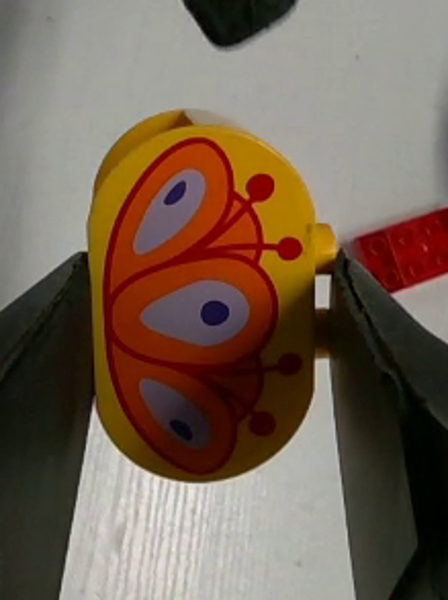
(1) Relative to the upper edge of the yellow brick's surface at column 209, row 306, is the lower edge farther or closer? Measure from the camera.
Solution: farther
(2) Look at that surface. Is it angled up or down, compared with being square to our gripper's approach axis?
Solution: up
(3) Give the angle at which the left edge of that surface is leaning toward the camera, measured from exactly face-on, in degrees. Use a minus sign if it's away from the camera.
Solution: 5
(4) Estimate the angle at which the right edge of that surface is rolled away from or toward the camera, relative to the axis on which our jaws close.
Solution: away from the camera by 8 degrees
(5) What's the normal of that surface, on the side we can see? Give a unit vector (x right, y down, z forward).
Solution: x=0.10, y=0.30, z=-0.95
